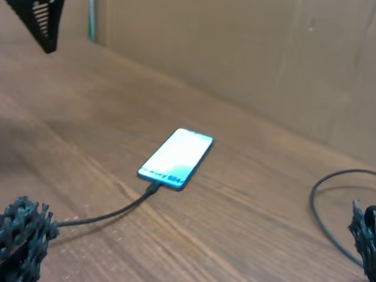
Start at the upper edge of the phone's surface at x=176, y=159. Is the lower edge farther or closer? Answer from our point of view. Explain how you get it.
Normal (right, down, forward): (0.09, -0.85, -0.53)
Result: closer
